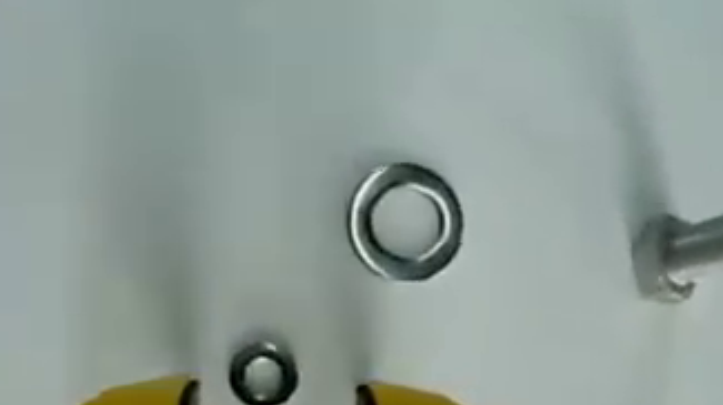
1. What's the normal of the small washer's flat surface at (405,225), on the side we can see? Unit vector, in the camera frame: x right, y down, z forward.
[0.18, -0.23, -0.96]
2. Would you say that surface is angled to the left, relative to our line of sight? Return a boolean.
false
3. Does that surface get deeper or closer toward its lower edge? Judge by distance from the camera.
closer
